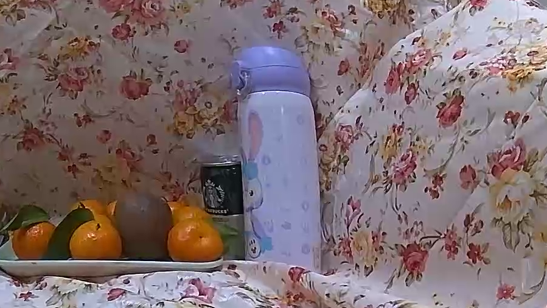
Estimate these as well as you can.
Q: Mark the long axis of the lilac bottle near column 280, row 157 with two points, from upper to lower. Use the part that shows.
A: column 267, row 45 and column 286, row 270
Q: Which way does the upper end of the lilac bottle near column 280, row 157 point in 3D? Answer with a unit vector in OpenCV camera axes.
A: (-0.05, -0.99, 0.13)
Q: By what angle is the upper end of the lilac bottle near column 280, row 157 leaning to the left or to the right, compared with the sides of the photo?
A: 5 degrees to the left
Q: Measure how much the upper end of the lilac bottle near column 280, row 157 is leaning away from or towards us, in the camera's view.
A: 7 degrees away from us
